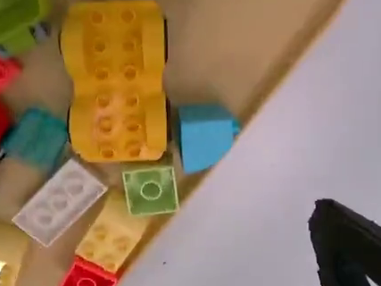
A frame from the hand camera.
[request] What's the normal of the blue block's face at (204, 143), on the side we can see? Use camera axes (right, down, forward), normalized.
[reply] (0.10, 0.37, -0.92)
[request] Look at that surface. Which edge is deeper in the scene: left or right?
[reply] The right edge.
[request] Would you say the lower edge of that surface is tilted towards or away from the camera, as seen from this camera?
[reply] Away.
